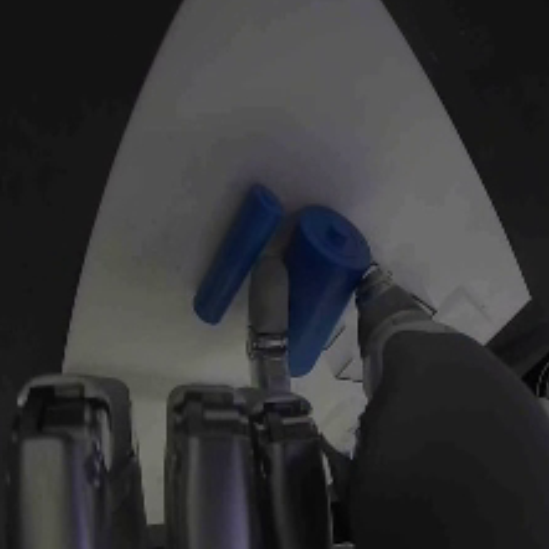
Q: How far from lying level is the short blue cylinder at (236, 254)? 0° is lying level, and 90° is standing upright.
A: 1°
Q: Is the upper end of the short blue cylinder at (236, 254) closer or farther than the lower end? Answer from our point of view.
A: Closer
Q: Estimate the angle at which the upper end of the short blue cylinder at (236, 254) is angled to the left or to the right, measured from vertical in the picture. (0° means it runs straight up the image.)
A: Right by 29°
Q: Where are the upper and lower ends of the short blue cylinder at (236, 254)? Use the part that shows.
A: (271, 192) and (202, 318)
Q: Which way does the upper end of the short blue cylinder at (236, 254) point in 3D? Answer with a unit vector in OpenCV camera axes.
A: (0.56, -0.71, -0.42)
